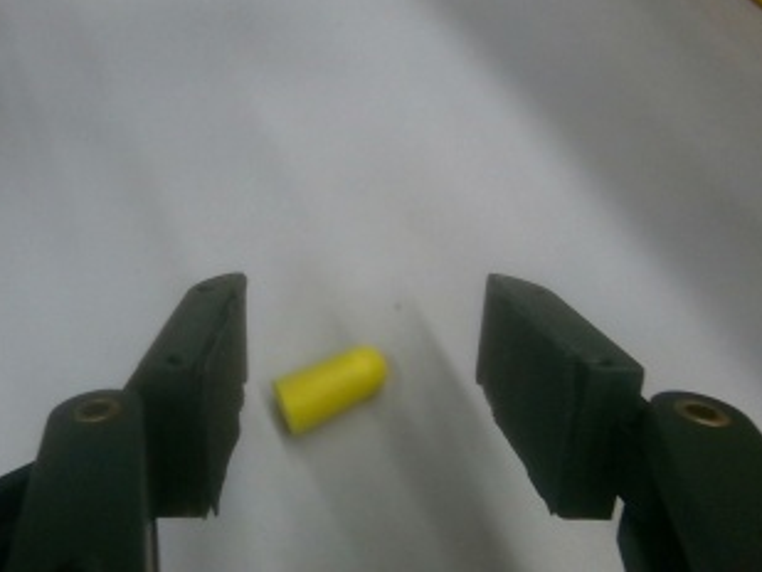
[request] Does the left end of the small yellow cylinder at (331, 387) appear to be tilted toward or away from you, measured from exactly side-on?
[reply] toward me
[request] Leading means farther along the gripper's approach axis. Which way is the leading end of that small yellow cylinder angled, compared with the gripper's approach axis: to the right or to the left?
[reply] to the right
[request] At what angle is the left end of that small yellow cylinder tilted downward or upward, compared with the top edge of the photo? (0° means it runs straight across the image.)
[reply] 27° downward
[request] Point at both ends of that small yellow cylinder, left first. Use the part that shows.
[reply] (275, 416) and (386, 360)
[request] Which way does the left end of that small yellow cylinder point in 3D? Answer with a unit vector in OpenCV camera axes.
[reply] x=-0.85, y=0.39, z=-0.36
